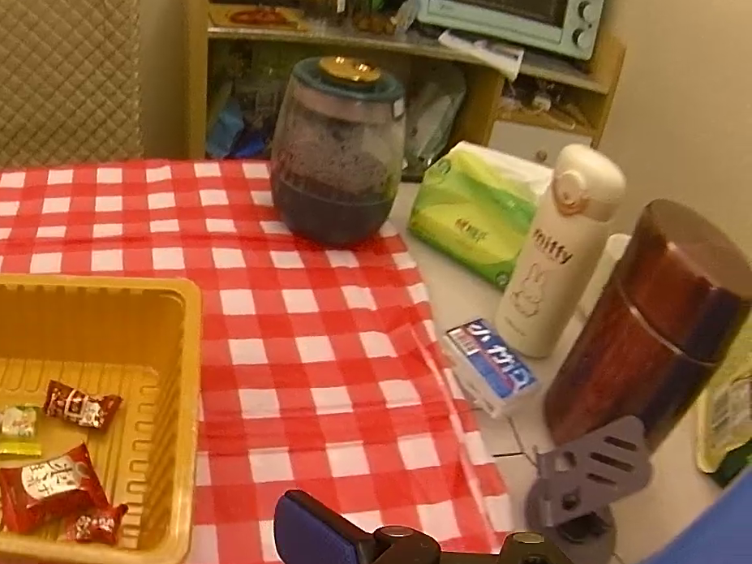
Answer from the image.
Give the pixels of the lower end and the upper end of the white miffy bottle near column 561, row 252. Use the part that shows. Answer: column 517, row 350 and column 598, row 151
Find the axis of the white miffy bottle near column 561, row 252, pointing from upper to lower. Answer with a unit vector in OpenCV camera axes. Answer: [-0.22, 0.78, 0.58]
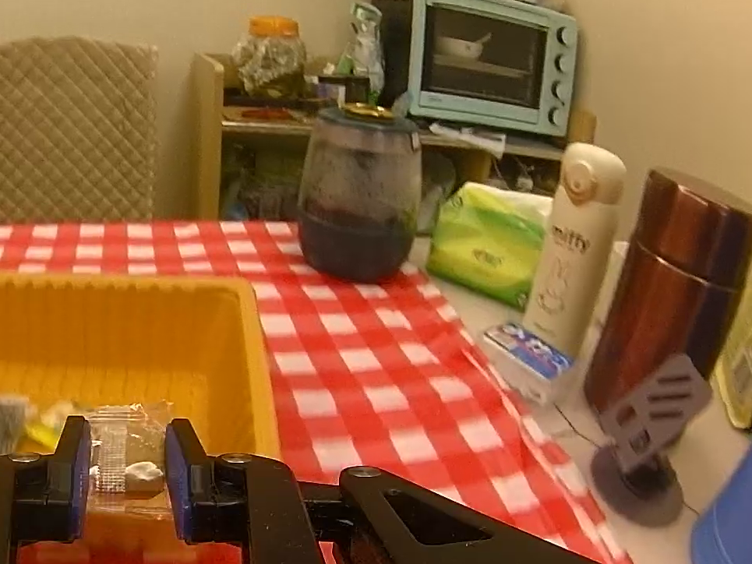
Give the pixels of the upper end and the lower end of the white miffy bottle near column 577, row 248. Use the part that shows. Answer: column 597, row 146 and column 547, row 348
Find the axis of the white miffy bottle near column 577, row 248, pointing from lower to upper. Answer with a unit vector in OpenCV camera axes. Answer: [0.16, -0.90, -0.41]
